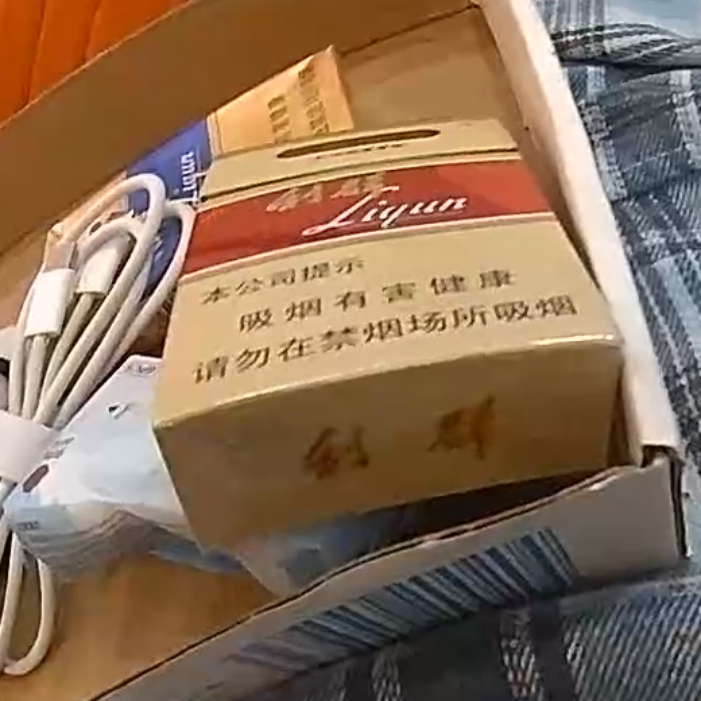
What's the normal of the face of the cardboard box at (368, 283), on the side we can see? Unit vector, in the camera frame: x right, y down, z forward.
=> (-0.14, -0.79, -0.59)
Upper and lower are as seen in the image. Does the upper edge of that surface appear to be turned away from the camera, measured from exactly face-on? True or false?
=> True.
